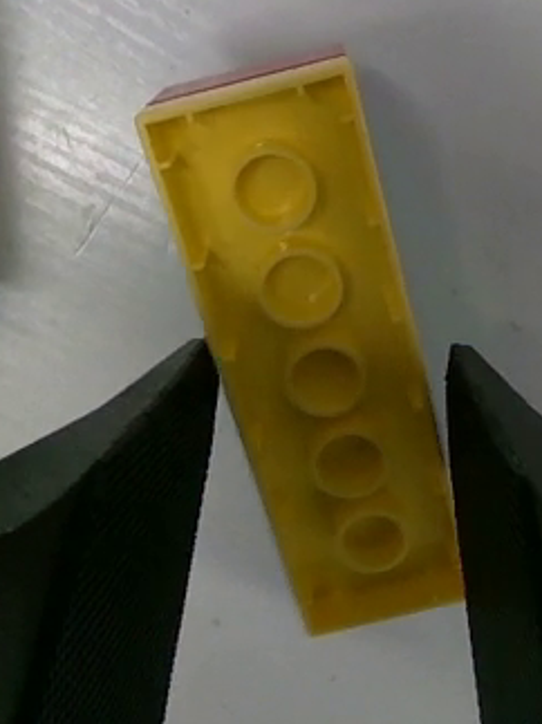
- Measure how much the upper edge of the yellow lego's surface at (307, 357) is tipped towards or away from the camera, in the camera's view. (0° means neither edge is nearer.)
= 24° towards
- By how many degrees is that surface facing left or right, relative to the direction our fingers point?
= 4° right
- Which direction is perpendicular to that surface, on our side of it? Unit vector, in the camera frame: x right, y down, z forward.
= [-0.05, 0.41, -0.91]
